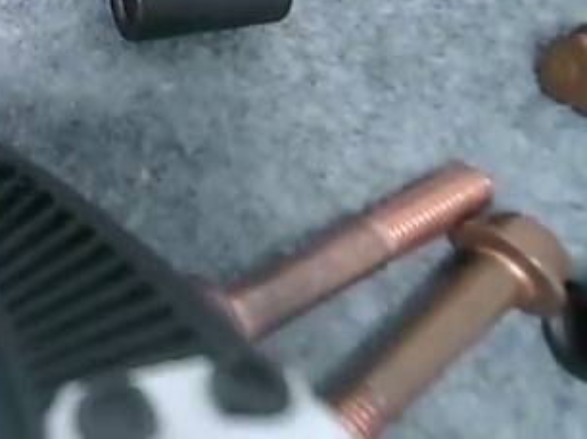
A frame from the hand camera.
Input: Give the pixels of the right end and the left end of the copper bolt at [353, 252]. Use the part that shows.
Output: [485, 176] and [228, 322]
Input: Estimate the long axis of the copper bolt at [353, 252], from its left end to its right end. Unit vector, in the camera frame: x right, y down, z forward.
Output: x=0.74, y=-0.43, z=0.51
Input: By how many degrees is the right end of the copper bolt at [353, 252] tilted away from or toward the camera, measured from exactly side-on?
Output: away by 33 degrees
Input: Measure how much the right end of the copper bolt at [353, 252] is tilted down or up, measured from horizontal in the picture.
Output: up by 30 degrees
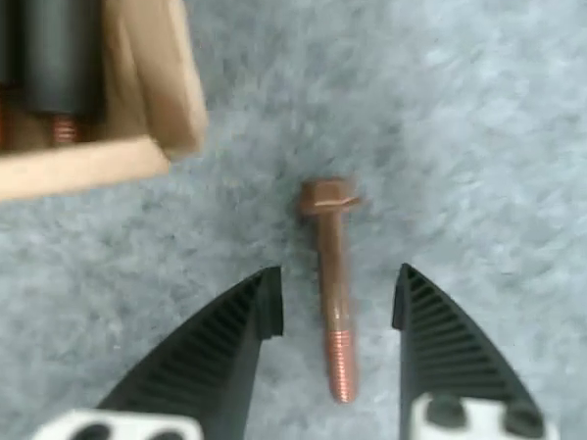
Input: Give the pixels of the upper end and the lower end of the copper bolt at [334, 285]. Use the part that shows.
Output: [325, 178] and [345, 402]
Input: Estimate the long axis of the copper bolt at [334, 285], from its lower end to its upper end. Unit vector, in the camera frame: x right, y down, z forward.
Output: x=-0.10, y=-0.98, z=-0.15
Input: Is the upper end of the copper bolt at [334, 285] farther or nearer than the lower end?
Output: nearer
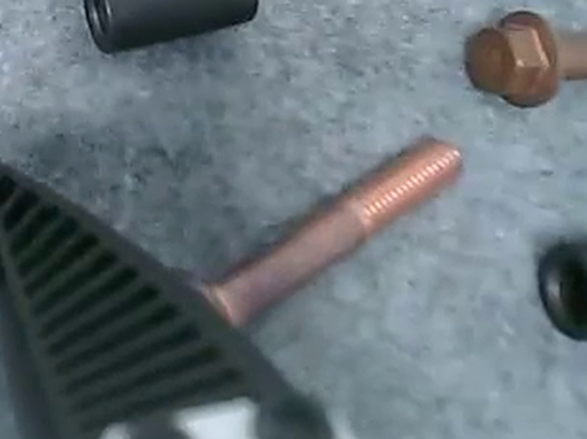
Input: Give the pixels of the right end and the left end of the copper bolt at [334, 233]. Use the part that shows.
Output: [456, 146] and [219, 315]
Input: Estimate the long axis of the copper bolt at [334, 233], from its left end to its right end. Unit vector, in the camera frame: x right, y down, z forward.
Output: x=0.70, y=-0.51, z=0.49
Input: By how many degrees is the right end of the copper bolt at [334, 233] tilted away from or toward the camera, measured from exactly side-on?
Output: away by 32 degrees
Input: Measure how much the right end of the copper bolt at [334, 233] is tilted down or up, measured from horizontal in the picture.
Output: up by 35 degrees
